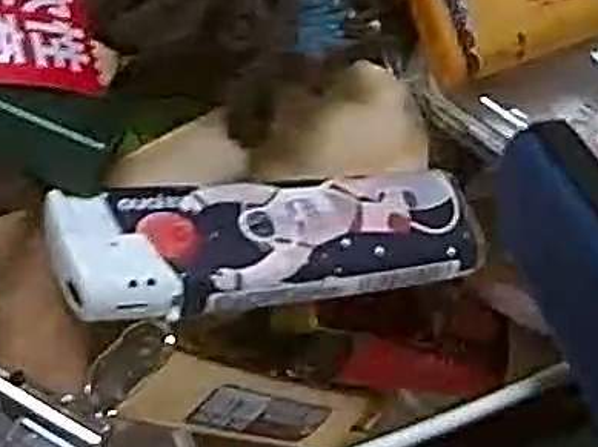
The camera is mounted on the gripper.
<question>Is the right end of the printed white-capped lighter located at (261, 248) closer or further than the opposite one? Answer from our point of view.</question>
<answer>further</answer>
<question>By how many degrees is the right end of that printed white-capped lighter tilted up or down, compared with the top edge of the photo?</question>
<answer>up by 5 degrees</answer>
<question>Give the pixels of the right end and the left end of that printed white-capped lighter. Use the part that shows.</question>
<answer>(475, 221) and (46, 262)</answer>
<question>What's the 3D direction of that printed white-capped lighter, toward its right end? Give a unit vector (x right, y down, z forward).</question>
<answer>x=0.89, y=-0.07, z=0.44</answer>
